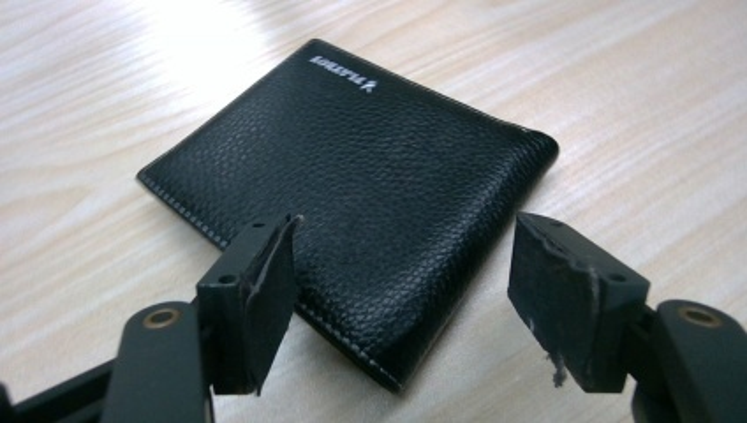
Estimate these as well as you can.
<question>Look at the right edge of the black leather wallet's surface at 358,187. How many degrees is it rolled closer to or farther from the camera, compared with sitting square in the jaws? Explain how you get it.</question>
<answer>Normal (right, down, forward): [-0.09, -0.44, -0.89]
Line between the fingertips: [1.00, 0.00, 0.00]
Result: 5 deg closer</answer>
